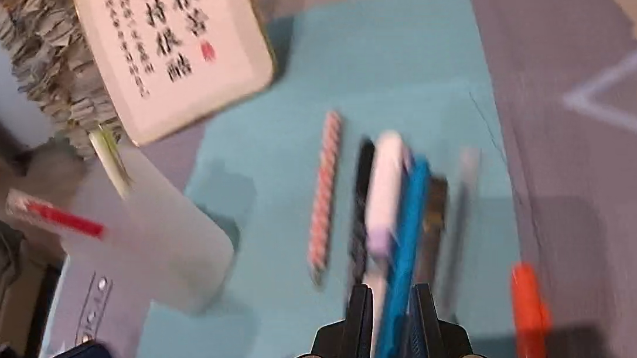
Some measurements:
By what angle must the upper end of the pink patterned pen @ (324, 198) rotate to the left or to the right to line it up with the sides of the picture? turn it 7° to the left
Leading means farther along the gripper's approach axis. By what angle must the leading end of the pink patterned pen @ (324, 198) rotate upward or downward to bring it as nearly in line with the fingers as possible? turn it 44° downward
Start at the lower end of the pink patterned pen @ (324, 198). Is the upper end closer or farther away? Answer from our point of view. farther away
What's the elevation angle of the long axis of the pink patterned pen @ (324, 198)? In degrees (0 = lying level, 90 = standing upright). 1°
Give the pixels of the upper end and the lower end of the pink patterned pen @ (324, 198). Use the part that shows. (335, 112) and (315, 284)
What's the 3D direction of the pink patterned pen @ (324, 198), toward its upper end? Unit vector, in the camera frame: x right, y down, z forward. [0.11, -0.82, 0.56]
